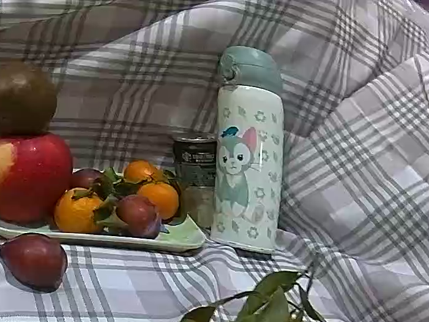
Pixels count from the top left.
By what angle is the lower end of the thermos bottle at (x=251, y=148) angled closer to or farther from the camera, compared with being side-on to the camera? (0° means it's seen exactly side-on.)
8° closer.
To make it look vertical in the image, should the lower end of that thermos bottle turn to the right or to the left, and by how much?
Turn it 4° right.
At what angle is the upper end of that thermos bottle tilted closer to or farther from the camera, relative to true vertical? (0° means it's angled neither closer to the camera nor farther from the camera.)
20° farther.
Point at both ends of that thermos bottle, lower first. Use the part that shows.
(x=240, y=249) and (x=253, y=48)
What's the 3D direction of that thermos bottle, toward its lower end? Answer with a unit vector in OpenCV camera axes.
(-0.13, 0.99, -0.09)
